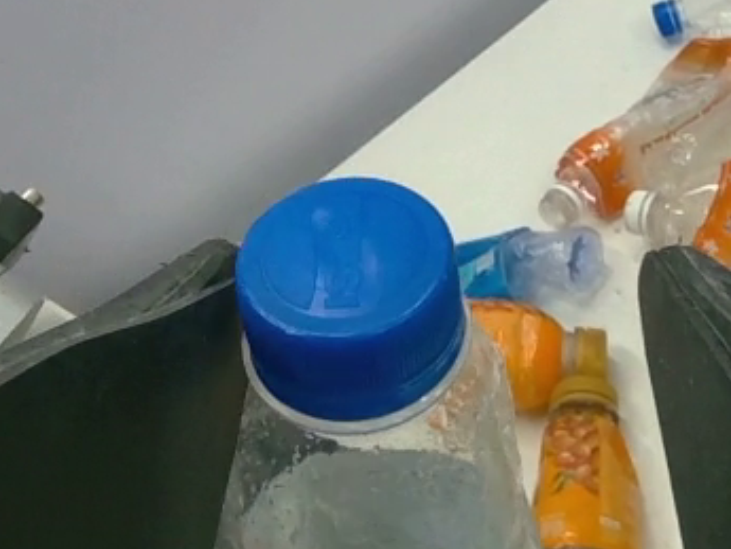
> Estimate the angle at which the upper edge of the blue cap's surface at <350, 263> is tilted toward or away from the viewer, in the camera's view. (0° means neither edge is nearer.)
39 deg away
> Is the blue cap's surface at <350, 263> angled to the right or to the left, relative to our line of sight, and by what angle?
10 deg left
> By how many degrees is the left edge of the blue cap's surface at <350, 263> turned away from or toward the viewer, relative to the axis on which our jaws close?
3 deg away
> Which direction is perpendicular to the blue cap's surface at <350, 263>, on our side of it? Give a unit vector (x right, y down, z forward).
(-0.12, -0.62, -0.78)
